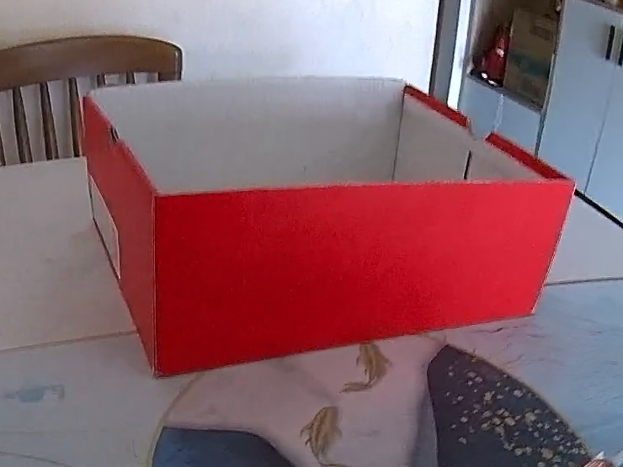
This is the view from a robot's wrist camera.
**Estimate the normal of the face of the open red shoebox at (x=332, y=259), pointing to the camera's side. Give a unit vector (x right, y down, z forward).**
x=0.42, y=0.50, z=-0.76

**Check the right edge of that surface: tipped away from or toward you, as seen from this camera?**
away from me

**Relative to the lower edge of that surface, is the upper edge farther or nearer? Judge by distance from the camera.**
nearer

